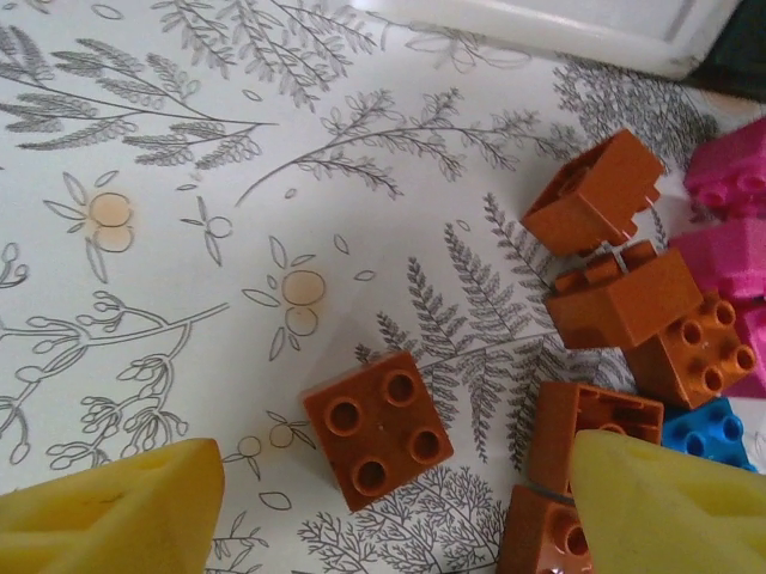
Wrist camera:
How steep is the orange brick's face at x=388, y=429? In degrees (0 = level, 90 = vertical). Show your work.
Normal (right, down, forward): x=0.16, y=-0.18, z=-0.97
Up: x=0.26, y=-0.16, z=-0.95
Result: 6 degrees.
